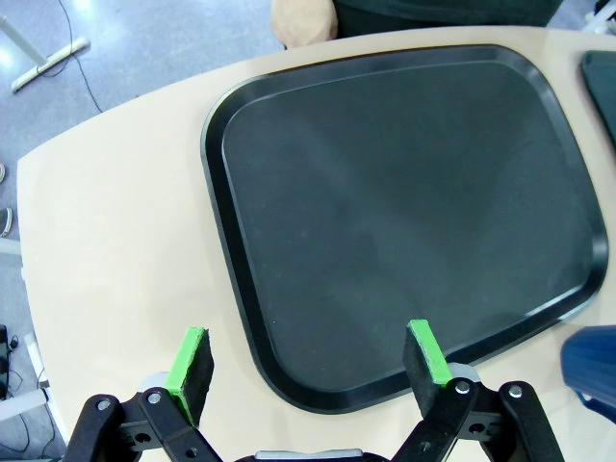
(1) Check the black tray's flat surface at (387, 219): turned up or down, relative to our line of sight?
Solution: up
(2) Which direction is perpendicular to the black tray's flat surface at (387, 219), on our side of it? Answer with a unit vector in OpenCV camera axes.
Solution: [0.04, -0.16, -0.99]
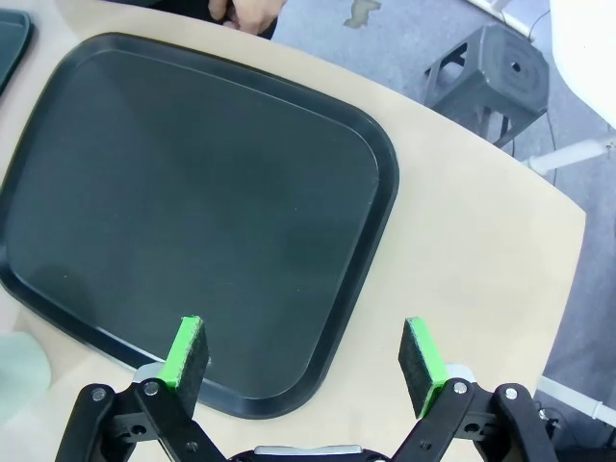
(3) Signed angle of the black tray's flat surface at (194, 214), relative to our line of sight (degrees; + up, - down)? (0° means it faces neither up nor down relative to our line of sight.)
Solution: 6
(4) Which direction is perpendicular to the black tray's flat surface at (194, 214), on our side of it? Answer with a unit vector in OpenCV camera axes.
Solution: [0.07, -0.05, -1.00]
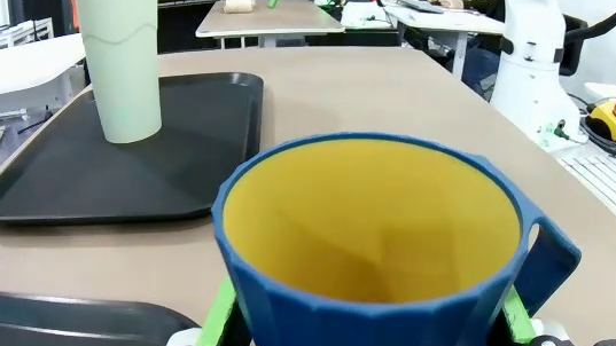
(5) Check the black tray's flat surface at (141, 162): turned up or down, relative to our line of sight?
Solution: up
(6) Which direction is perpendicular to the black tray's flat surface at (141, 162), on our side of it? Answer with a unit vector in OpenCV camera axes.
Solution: [-0.01, -0.87, -0.50]
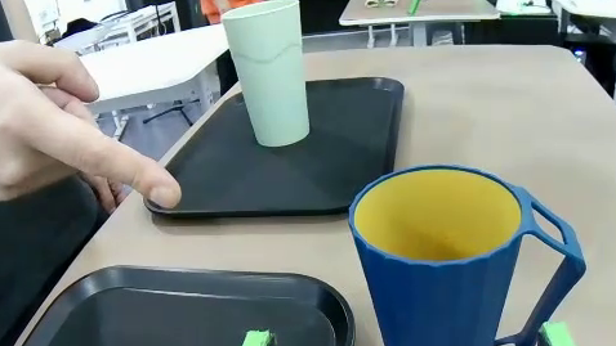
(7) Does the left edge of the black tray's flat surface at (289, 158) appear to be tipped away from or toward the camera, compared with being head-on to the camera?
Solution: away
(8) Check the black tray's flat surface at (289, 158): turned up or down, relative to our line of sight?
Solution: up
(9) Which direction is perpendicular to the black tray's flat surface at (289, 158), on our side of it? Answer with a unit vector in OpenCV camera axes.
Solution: [-0.16, -0.86, -0.49]
